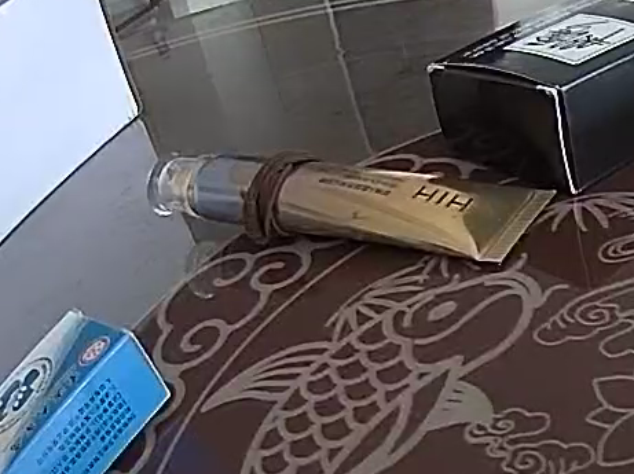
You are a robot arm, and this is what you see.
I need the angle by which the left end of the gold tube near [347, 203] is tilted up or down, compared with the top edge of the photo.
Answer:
Up by 7°
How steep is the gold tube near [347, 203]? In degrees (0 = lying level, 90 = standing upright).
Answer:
10°
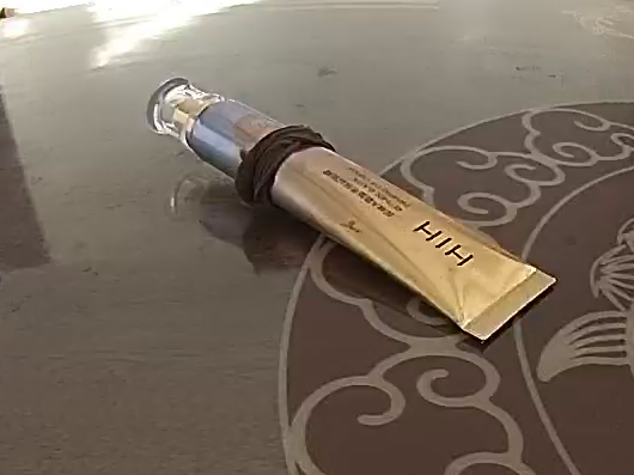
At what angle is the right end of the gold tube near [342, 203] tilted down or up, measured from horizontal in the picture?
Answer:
Down by 31°
